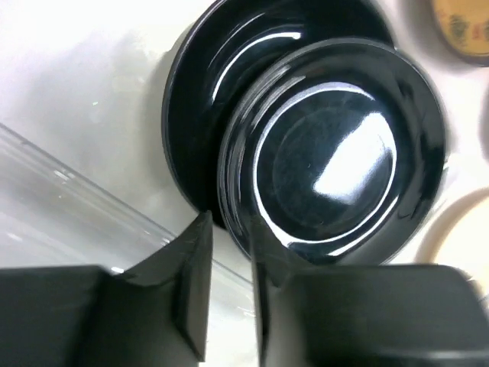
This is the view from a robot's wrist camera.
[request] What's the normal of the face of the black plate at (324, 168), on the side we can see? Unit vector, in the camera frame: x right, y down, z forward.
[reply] [0.24, 0.27, -0.93]
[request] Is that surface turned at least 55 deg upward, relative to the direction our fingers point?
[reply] no
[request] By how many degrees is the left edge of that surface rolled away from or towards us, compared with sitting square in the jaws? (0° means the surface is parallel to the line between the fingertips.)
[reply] towards by 14 deg
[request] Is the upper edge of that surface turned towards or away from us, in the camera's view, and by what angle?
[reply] towards by 15 deg
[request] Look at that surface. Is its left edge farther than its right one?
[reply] no
